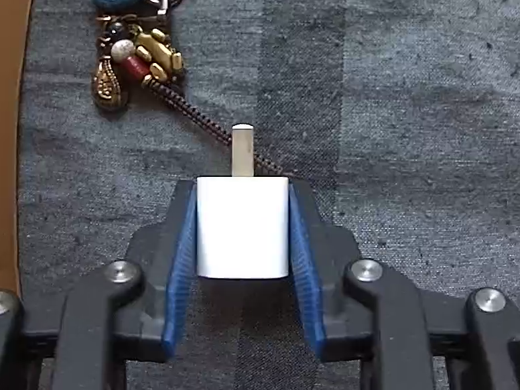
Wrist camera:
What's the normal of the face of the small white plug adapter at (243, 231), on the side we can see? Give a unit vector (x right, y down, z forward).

x=0.04, y=0.00, z=-1.00

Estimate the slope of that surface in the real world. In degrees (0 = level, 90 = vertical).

9 degrees

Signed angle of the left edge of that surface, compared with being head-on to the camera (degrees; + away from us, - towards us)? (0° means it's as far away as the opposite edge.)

0

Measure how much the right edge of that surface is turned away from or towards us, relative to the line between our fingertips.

0 degrees

